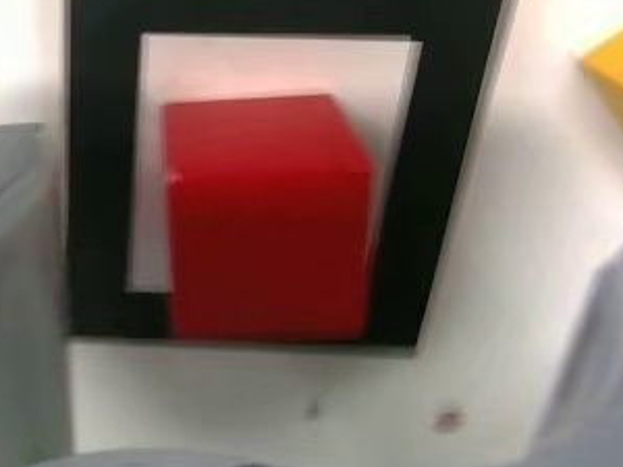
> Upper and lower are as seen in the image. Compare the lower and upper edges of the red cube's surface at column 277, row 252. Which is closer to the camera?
upper
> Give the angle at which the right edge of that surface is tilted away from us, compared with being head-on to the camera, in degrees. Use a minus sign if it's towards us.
11
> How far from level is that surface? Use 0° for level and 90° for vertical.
1 degree
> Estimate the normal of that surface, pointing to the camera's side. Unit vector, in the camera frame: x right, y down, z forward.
(0.19, 0.51, -0.84)
